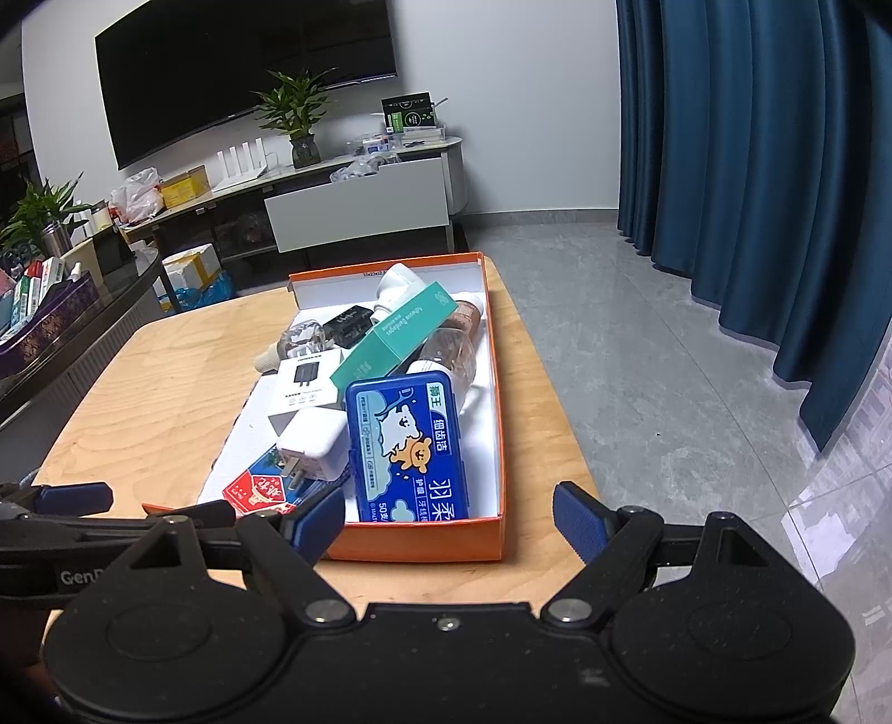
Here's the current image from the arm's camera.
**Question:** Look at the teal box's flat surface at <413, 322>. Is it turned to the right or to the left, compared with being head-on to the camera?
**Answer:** Right.

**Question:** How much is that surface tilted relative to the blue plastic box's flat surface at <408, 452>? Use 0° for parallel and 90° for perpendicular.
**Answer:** 44 deg.

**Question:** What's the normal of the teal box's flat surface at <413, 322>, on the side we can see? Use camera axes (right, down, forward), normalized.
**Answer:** (0.63, -0.46, -0.62)

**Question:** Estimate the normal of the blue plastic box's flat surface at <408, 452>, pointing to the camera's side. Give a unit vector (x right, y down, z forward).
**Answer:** (0.00, -0.24, -0.97)

